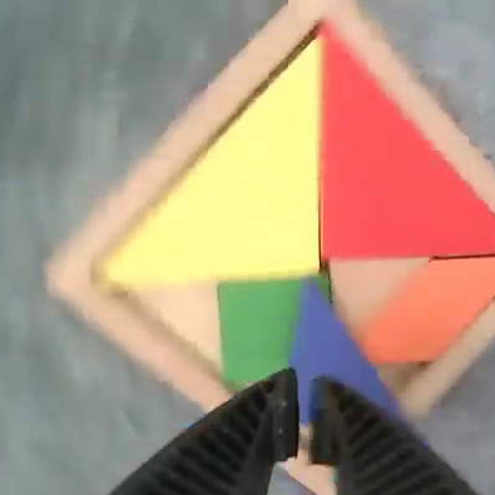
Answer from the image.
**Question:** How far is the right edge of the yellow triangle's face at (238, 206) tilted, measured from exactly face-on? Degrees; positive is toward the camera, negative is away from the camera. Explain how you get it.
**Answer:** Normal (right, down, forward): (-0.02, 0.12, -0.99)
Result: 2

